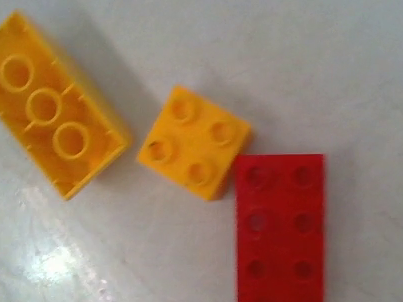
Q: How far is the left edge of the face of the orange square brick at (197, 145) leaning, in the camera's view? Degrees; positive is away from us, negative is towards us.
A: 14
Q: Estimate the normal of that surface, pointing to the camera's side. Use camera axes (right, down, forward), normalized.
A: x=-0.23, y=-0.12, z=-0.97
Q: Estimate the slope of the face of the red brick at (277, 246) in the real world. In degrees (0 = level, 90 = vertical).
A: 5 deg
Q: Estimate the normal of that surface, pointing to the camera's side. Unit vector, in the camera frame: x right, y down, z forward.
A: x=-0.27, y=-0.15, z=-0.95
